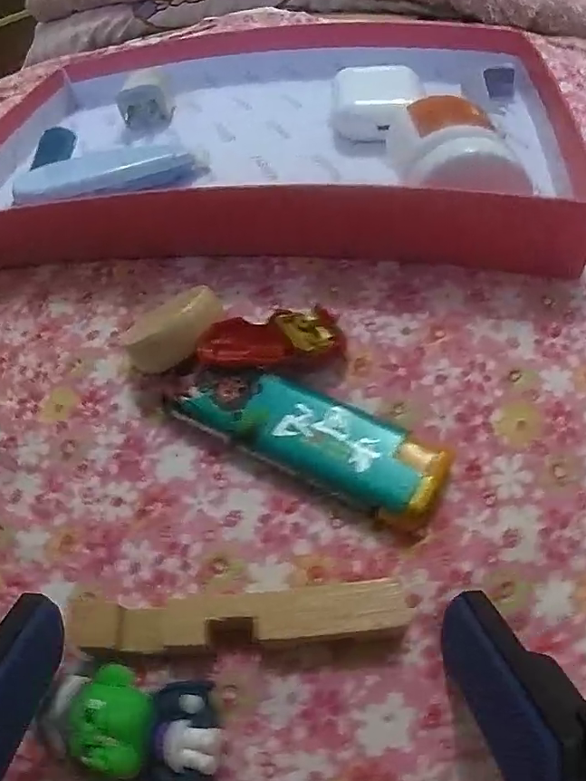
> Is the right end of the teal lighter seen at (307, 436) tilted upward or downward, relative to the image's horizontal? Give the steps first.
Ends: right (439, 496); left (174, 378)
Result: Down.
